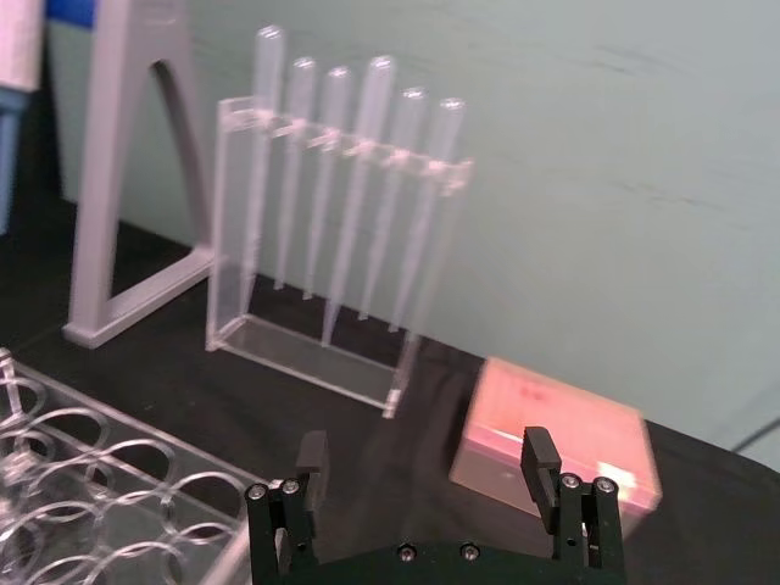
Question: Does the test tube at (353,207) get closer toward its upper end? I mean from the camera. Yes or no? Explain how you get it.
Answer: Ends: upper (383,56); lower (326,346)
Axis, lower to upper (right, down, forward): [0.22, -0.83, -0.52]
Result: Yes.

